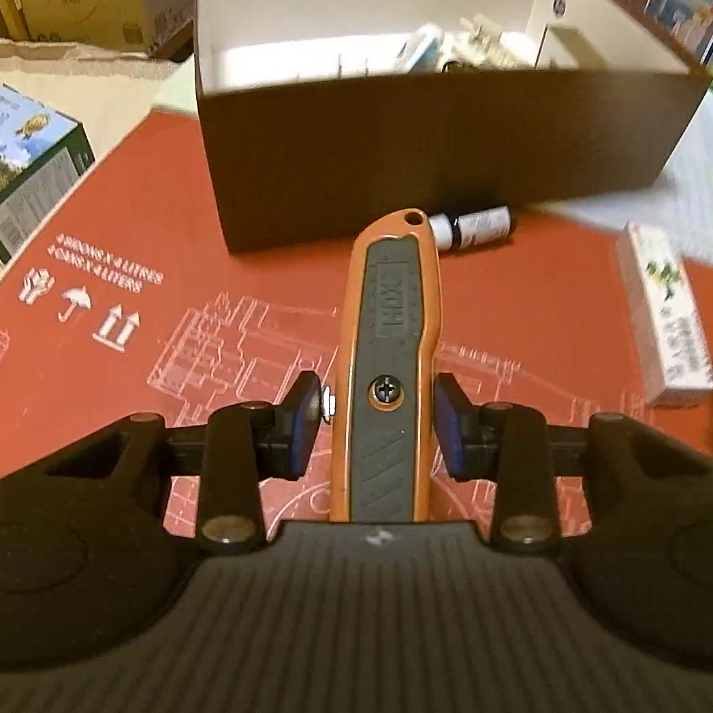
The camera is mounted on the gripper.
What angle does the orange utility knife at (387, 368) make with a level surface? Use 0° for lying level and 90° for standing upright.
2°.

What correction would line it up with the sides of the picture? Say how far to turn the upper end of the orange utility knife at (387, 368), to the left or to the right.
Turn it left by 5°.

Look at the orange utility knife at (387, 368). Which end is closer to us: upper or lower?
Lower.

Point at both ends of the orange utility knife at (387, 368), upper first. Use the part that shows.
(399, 208) and (374, 525)

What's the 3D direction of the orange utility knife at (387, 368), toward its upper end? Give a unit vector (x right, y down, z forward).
(0.10, -0.90, 0.41)

